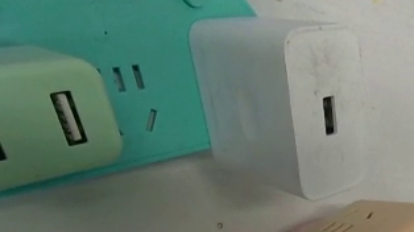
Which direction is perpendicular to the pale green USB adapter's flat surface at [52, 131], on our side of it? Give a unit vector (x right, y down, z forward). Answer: (0.53, 0.07, -0.84)
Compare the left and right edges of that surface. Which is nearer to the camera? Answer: left
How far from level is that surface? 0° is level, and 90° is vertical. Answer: 11 degrees
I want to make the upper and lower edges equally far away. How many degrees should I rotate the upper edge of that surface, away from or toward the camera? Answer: turn it 6 degrees away from the camera
